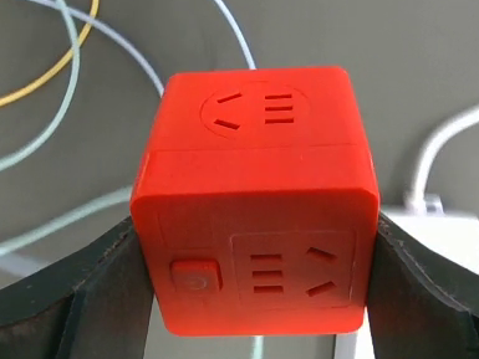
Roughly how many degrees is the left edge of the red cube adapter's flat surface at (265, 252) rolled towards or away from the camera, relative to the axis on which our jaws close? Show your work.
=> Normal (right, down, forward): x=-0.05, y=0.60, z=-0.80
Line between the fingertips: x=1.00, y=0.00, z=-0.05
Result: 1 deg away
